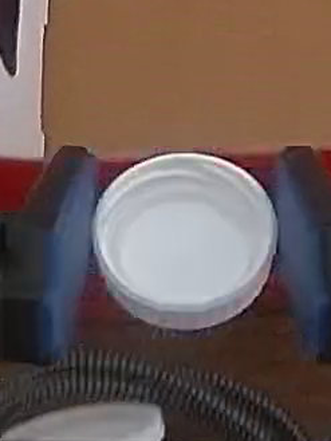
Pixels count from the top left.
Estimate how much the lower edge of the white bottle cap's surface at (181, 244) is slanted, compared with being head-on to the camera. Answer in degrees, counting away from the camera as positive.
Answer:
-11
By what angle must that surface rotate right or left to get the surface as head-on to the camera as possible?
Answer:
Turn it left by 1 degree
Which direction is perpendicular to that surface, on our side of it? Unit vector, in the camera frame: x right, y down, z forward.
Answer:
(0.00, -0.21, -0.98)
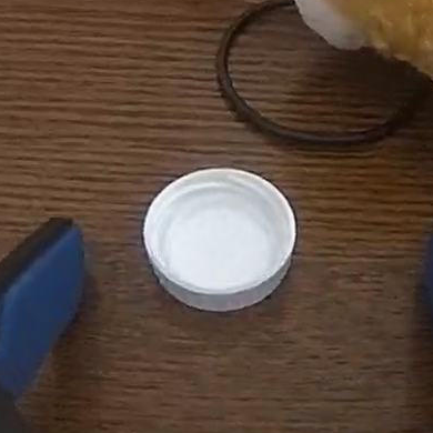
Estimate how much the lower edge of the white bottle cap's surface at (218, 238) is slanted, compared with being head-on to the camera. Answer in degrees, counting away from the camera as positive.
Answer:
-30
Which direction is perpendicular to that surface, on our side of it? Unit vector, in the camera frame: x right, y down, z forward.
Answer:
(-0.02, -0.53, -0.85)
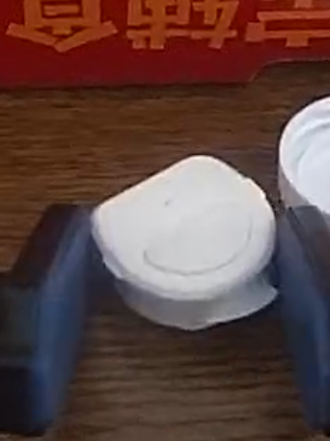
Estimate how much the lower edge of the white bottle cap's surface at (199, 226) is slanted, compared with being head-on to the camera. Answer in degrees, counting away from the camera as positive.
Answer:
-46
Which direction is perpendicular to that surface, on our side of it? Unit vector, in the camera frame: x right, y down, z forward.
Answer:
(-0.08, -0.72, -0.69)
